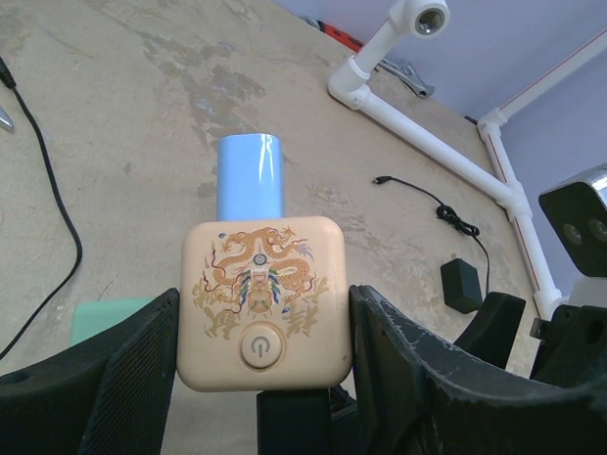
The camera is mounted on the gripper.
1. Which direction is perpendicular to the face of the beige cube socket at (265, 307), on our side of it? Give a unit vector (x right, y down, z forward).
(-0.03, -0.30, -0.95)
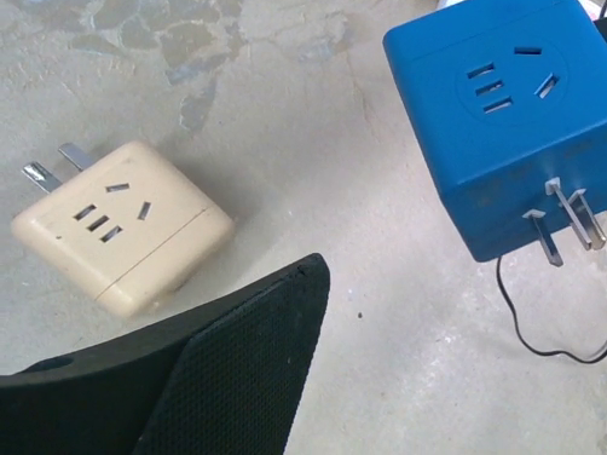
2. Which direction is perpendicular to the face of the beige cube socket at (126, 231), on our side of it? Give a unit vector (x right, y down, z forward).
(0.14, -0.12, -0.98)
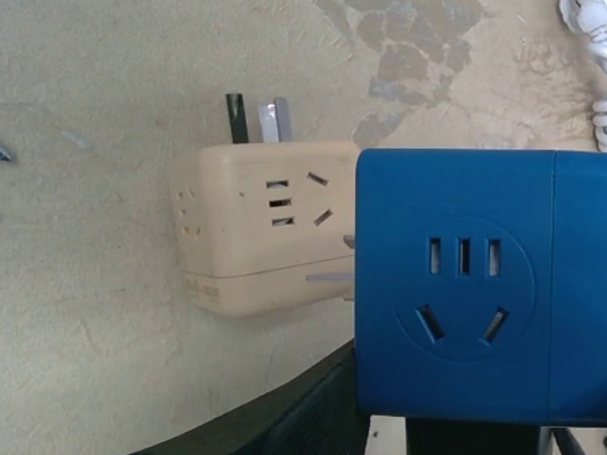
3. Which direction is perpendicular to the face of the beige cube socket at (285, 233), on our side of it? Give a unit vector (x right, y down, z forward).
(0.37, -0.01, -0.93)
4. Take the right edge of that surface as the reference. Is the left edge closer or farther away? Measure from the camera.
Closer
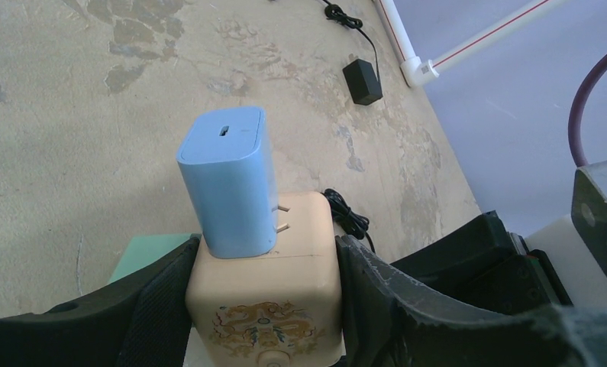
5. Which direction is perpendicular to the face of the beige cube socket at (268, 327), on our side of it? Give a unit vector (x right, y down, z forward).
(0.04, 0.48, -0.88)
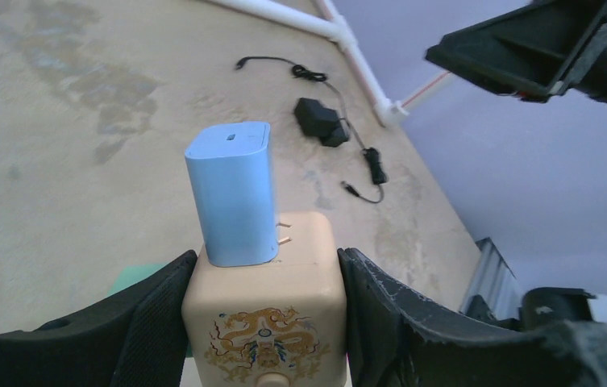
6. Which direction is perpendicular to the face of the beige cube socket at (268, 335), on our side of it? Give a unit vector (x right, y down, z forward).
(0.02, 0.34, -0.94)
